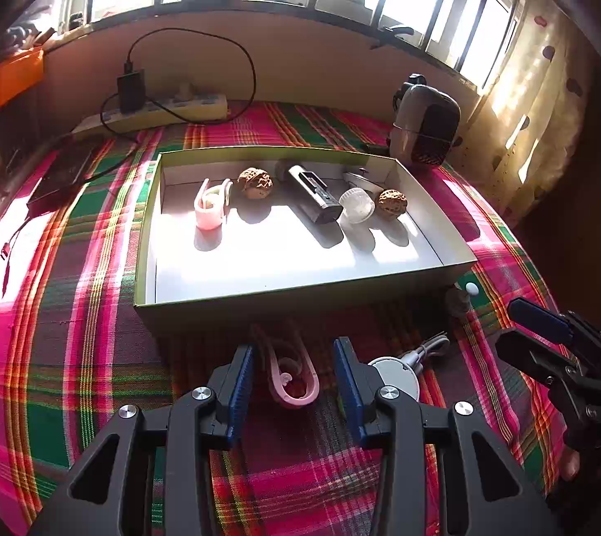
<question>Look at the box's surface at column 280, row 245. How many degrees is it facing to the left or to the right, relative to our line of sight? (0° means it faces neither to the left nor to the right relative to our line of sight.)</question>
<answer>right by 12 deg</answer>
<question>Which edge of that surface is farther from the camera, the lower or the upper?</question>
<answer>upper</answer>
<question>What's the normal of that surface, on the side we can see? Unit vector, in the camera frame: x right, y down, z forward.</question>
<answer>x=0.22, y=-0.59, z=-0.77</answer>
